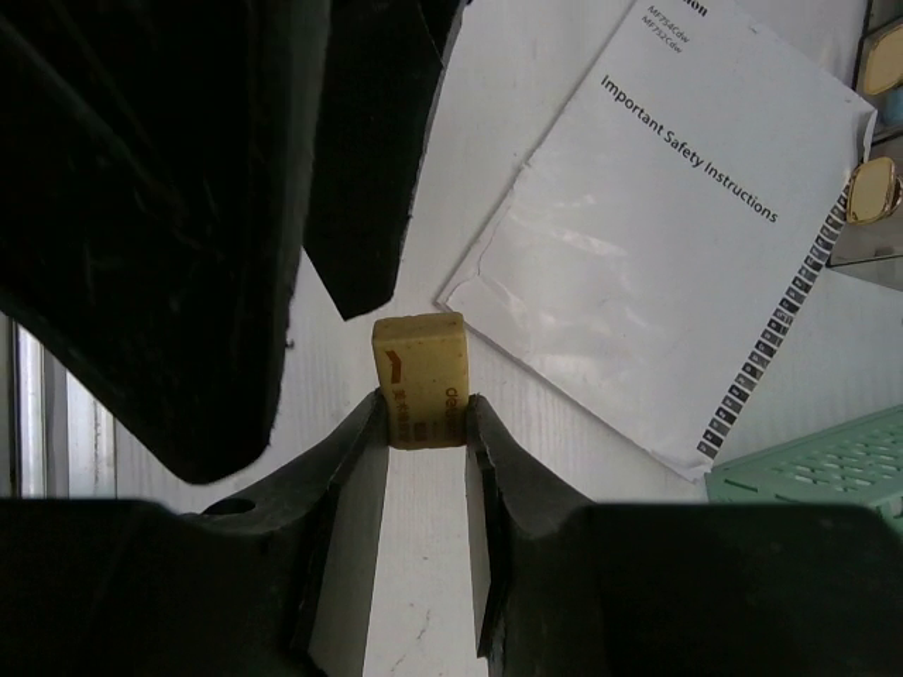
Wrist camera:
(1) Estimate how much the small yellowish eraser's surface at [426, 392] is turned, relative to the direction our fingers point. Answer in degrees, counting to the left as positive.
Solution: -2
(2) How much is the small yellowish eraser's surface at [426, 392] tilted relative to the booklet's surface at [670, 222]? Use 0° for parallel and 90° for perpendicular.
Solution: 35°.
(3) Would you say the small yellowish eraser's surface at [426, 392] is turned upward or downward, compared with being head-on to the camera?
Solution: Down.
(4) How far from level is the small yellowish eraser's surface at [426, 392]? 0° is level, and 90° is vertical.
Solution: 34°.
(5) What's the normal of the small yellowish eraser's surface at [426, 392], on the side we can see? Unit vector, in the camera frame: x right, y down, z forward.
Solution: [0.03, 0.51, -0.86]
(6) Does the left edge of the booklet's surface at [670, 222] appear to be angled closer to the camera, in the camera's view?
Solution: Yes.
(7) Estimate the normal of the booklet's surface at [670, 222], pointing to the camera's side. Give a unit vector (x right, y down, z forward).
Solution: [0.17, -0.06, -0.98]
